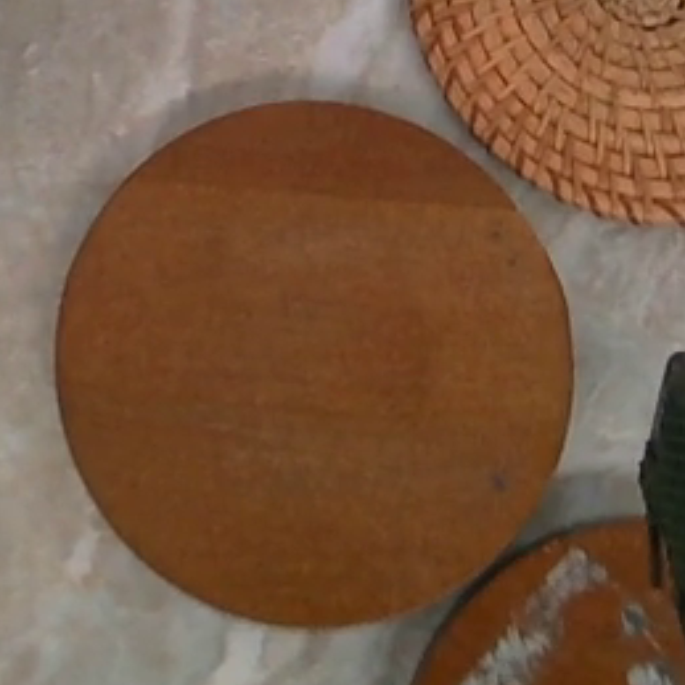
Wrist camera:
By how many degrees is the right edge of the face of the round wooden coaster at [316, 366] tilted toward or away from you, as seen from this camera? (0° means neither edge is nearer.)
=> toward by 3°
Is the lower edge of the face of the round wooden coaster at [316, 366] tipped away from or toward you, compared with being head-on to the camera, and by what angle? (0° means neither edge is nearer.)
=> 0°
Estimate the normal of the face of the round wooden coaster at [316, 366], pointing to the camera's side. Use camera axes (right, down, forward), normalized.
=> [-0.03, -0.02, -1.00]
